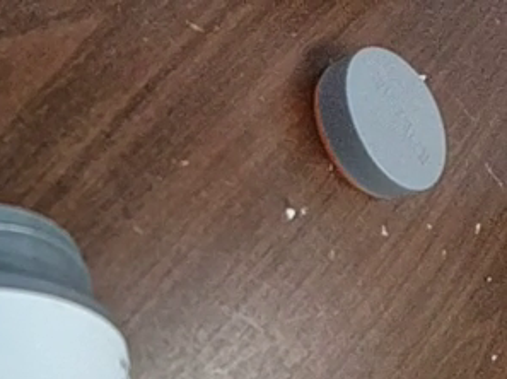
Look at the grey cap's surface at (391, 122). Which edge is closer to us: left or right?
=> Left
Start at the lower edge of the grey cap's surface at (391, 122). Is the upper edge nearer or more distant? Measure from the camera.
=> More distant
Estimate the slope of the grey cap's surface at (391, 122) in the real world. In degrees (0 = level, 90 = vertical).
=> 2 degrees
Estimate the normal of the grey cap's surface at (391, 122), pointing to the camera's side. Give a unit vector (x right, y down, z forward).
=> (0.53, -0.22, -0.82)
